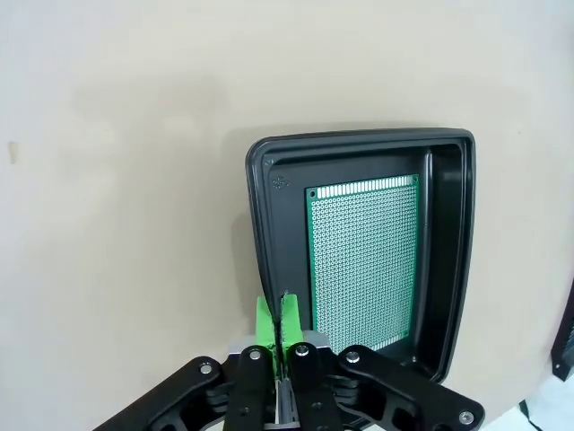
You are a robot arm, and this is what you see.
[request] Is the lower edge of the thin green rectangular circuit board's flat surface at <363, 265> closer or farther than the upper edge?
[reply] farther
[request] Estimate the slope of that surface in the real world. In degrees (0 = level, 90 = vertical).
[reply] 4°
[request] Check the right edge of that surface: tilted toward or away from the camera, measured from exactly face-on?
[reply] away
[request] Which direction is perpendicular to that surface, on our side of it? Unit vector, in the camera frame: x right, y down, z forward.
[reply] [0.33, 0.21, -0.92]
